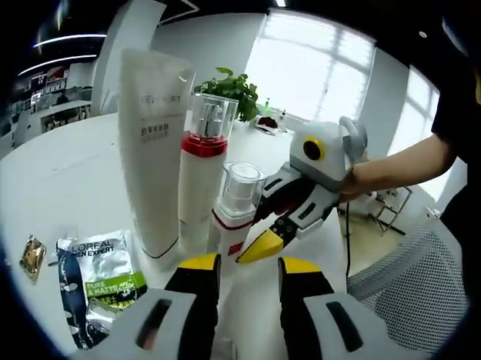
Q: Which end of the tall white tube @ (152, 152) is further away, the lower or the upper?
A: lower
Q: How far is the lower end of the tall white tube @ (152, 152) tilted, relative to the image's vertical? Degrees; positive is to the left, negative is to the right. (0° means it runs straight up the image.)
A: 1
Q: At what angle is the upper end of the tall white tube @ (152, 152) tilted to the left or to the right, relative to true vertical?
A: 1 degree left
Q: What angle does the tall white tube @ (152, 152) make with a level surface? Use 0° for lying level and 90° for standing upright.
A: 87 degrees
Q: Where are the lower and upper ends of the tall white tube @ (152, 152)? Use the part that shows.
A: (164, 257) and (167, 49)
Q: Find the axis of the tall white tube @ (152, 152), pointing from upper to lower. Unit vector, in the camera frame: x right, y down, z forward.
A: [-0.20, 0.88, 0.43]
